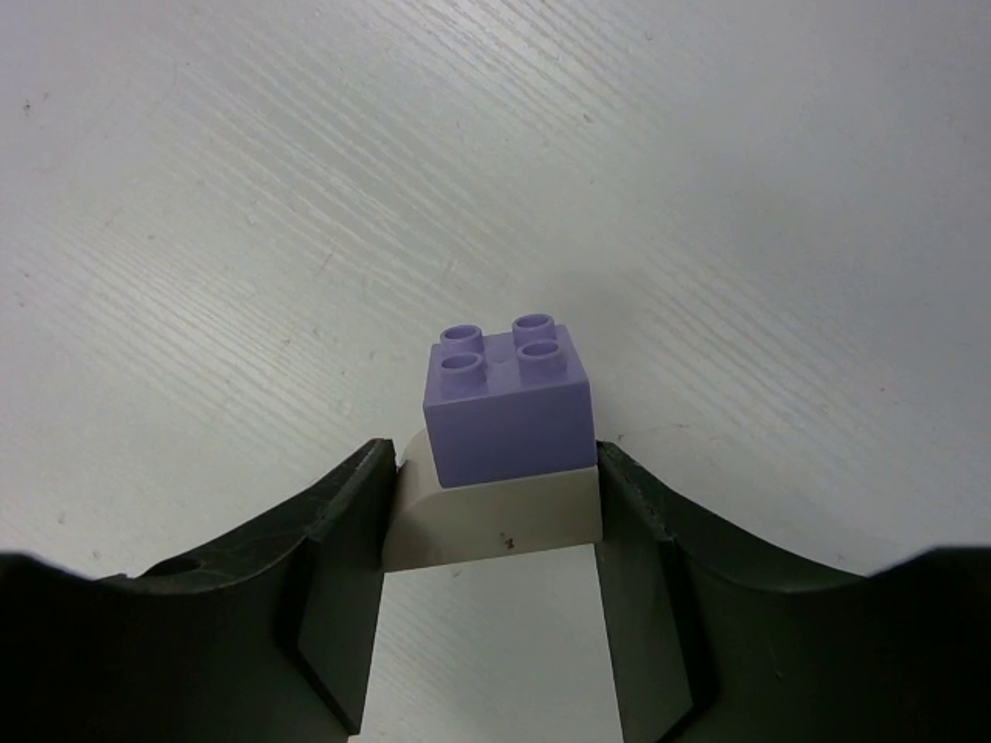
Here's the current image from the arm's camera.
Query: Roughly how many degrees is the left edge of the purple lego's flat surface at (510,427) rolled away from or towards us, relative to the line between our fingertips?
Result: Towards by 2 deg.
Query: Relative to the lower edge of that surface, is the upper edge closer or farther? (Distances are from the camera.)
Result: Closer.
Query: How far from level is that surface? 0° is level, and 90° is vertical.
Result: 14 deg.
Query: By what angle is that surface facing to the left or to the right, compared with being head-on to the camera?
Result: Right by 3 deg.
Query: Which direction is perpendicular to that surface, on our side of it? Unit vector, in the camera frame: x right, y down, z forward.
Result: [0.02, 0.39, -0.92]
